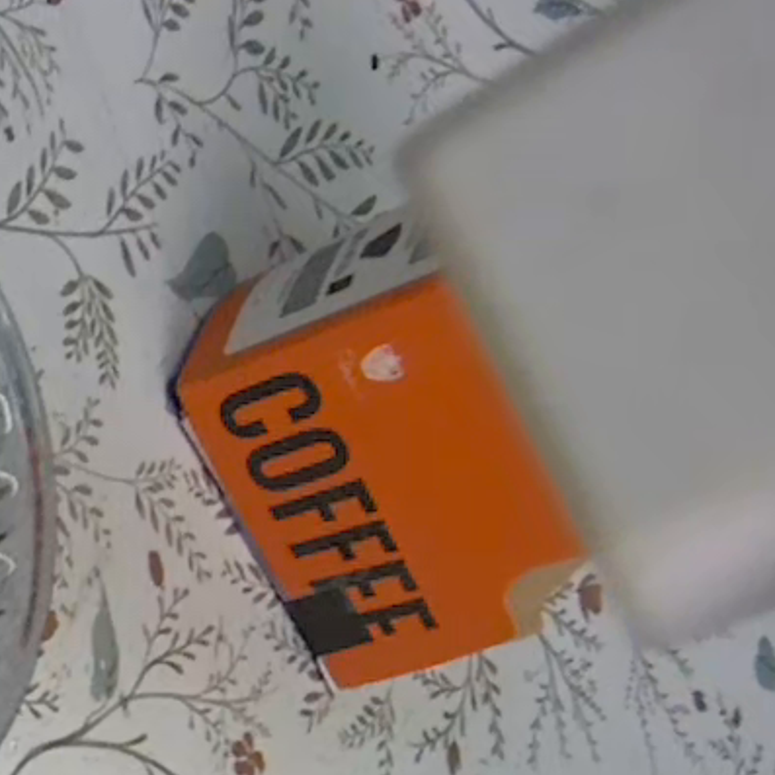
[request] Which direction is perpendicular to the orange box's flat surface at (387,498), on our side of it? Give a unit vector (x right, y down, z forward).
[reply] x=-0.18, y=0.52, z=-0.83
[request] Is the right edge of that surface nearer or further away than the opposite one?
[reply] nearer
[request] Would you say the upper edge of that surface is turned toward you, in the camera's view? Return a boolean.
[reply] true
